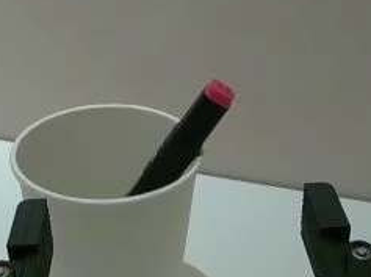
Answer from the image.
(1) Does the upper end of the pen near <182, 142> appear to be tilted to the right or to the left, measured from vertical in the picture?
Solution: Right.
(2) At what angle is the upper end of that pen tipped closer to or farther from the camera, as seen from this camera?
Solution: 26° closer.
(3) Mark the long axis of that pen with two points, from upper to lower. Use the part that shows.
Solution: <227, 85> and <137, 201>
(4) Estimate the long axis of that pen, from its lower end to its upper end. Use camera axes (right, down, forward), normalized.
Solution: x=0.56, y=-0.71, z=-0.43
